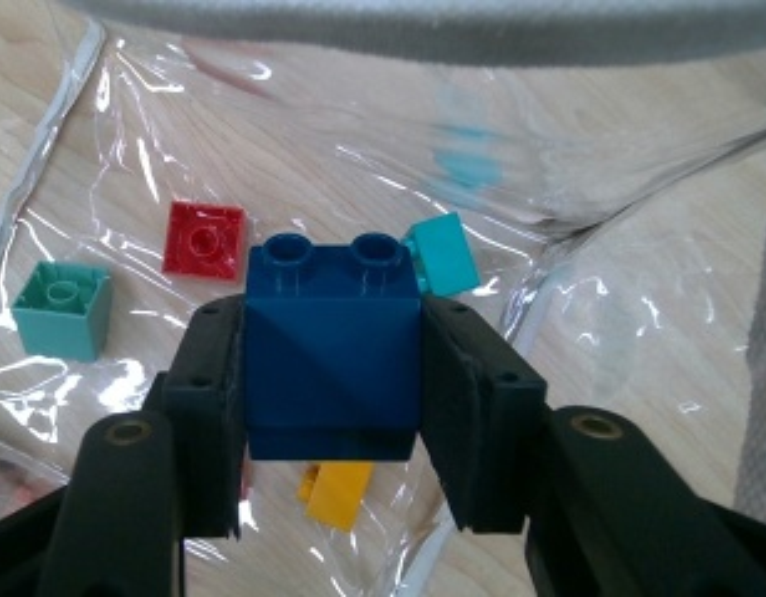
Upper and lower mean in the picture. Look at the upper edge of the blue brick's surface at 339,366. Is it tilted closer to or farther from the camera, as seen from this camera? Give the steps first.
Normal (right, down, forward): [0.14, 0.09, -0.99]
Result: closer
